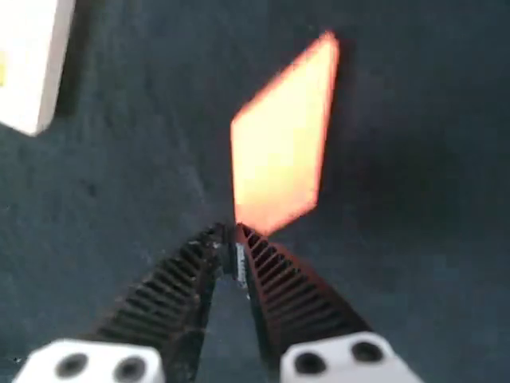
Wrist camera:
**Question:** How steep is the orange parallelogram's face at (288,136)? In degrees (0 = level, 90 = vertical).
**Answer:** 1°.

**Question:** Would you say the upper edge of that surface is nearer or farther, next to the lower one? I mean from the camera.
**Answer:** Nearer.

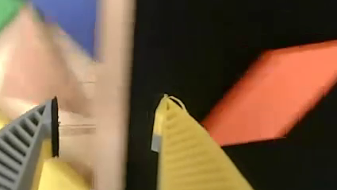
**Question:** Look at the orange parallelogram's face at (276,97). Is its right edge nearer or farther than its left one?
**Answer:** Farther.

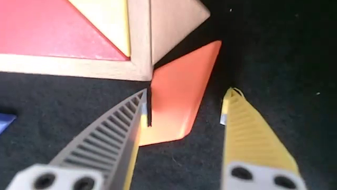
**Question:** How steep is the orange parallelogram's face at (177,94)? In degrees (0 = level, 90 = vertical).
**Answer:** 3°.

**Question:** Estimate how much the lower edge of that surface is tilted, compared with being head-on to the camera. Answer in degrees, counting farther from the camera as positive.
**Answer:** 29

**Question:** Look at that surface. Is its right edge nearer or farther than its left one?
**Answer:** Nearer.

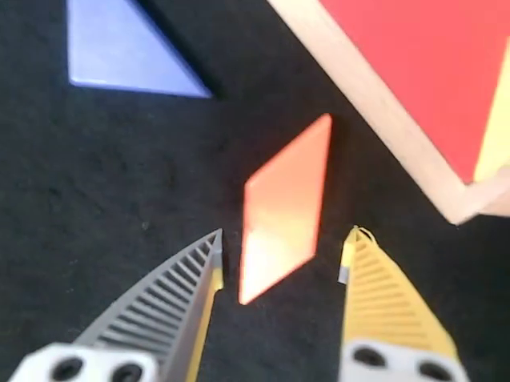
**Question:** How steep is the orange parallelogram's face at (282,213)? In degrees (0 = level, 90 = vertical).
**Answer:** 3°.

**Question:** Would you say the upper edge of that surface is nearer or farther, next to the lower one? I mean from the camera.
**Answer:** Nearer.

